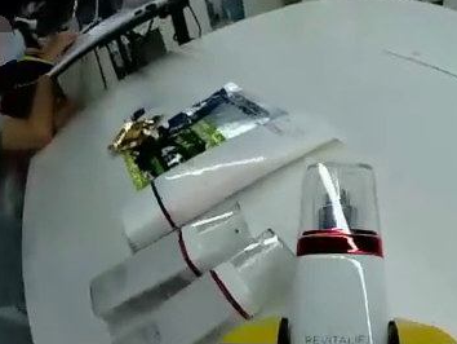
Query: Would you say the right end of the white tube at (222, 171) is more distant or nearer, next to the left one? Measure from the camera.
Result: more distant
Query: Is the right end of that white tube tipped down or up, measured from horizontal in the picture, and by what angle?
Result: 30 degrees up
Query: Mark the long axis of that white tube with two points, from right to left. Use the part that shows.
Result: (327, 118) and (124, 233)
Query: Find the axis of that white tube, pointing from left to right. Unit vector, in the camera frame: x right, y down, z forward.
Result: [0.84, -0.45, 0.31]
